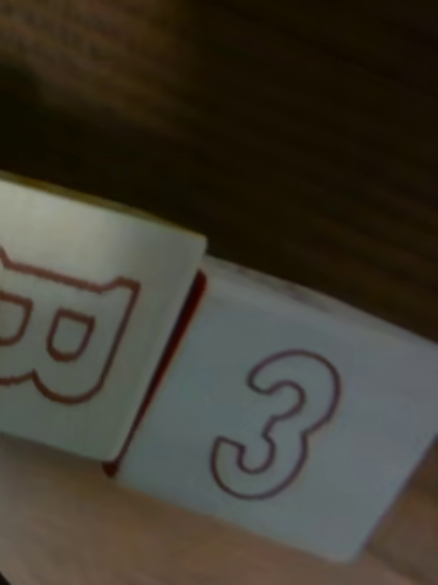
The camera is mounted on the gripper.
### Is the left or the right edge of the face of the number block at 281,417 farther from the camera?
right

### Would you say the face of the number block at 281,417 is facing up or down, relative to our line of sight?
down

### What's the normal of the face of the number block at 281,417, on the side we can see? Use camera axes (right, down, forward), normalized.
(0.39, 0.24, -0.89)

